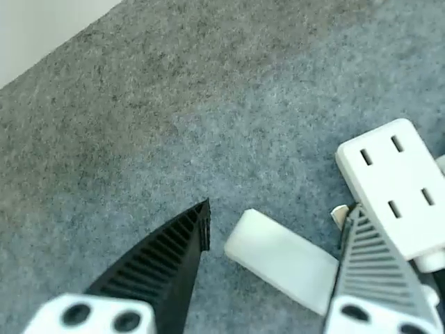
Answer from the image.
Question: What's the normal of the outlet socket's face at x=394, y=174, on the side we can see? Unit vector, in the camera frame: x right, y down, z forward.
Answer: x=-0.29, y=-0.16, z=-0.94

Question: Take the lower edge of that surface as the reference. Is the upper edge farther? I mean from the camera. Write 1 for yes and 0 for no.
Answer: 1

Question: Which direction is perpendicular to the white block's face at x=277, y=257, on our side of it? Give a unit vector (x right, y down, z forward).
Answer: x=-0.23, y=-0.22, z=-0.95

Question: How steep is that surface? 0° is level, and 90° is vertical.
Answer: 3°.

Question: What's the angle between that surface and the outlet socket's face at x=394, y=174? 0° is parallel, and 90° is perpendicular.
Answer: 5°.

